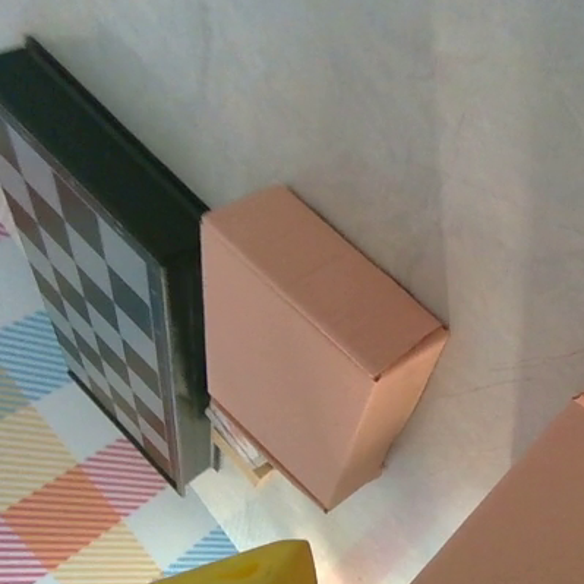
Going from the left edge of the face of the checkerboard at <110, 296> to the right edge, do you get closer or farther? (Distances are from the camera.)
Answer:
Closer
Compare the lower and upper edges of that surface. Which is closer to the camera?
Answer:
The upper edge
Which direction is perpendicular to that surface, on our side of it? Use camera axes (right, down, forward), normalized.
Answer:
[-0.75, 0.46, -0.48]
